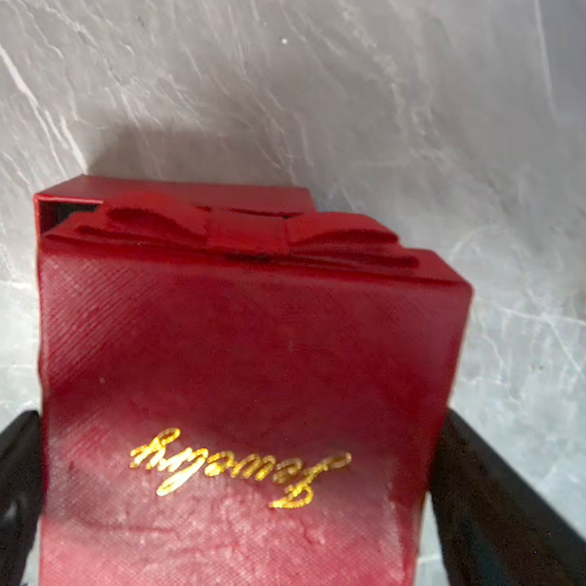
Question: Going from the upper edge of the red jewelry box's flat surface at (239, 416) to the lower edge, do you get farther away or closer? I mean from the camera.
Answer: farther away

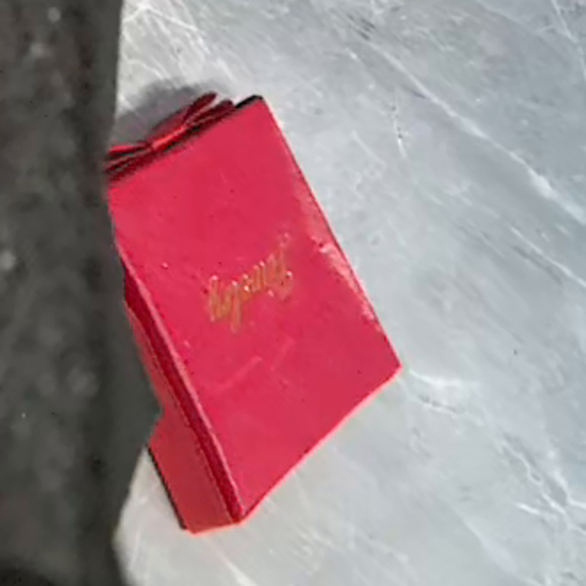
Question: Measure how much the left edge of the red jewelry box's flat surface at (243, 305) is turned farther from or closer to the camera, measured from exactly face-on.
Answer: closer by 46 deg

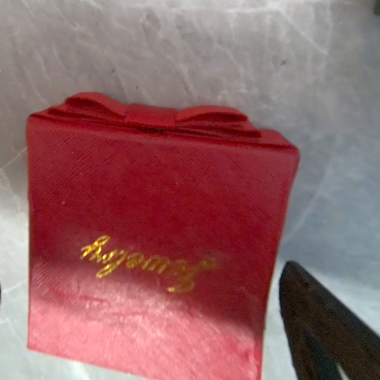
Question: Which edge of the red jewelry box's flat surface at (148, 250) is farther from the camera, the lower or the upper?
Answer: lower

